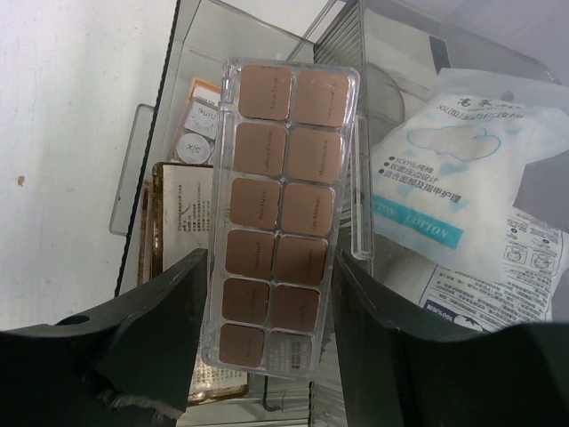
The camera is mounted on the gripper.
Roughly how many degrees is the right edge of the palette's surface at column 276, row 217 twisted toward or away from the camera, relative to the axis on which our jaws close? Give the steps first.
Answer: Normal (right, down, forward): [-0.06, 0.16, -0.99]
Line between the fingertips: [1.00, 0.01, 0.00]
Result: Toward the camera by 3 deg.
